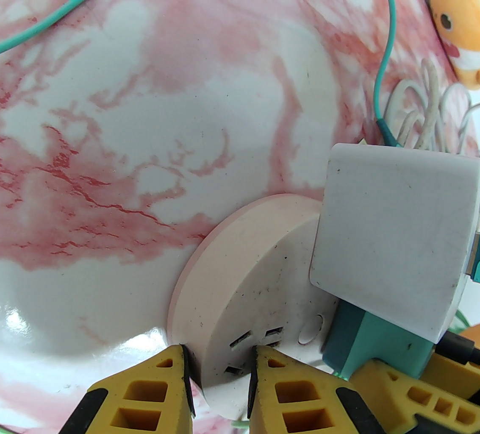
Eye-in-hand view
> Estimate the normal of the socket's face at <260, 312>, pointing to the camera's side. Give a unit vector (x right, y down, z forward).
(0.54, 0.23, -0.81)
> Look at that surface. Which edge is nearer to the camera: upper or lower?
Upper.
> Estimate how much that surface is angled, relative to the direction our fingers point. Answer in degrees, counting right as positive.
26
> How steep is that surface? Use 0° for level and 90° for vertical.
1 deg.
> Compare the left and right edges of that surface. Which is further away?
Right.
